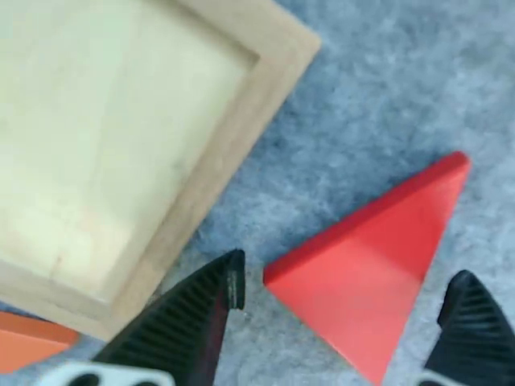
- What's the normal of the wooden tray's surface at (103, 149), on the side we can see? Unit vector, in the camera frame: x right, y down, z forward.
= [-0.06, 0.49, -0.87]
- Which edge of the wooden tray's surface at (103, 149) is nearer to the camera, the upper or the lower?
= upper
